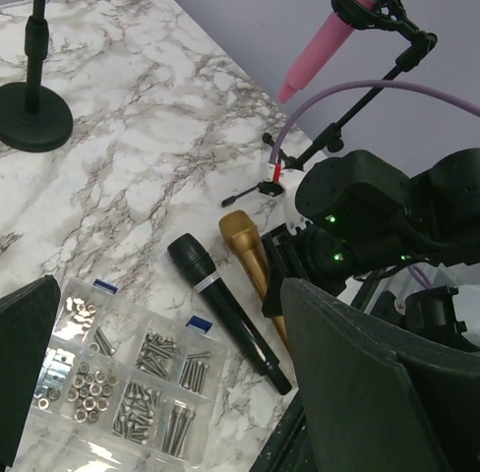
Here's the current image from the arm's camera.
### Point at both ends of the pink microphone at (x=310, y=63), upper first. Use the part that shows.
(x=343, y=20) and (x=279, y=101)

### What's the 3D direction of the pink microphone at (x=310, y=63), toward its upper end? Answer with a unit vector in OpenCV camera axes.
x=0.43, y=-0.35, z=-0.83

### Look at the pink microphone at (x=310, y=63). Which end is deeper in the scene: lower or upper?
the lower end

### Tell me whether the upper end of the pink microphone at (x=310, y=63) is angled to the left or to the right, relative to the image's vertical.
to the right

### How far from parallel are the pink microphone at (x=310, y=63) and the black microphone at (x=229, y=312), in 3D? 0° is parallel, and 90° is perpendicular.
87 degrees

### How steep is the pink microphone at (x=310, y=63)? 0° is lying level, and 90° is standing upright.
82 degrees

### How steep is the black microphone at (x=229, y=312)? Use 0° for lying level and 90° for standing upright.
5 degrees

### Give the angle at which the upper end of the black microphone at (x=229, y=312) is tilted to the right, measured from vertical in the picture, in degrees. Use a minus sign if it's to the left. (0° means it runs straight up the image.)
-36

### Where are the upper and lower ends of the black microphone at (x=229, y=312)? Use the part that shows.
(x=176, y=239) and (x=287, y=393)

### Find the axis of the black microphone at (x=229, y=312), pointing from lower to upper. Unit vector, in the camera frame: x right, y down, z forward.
x=-0.58, y=-0.81, z=-0.03

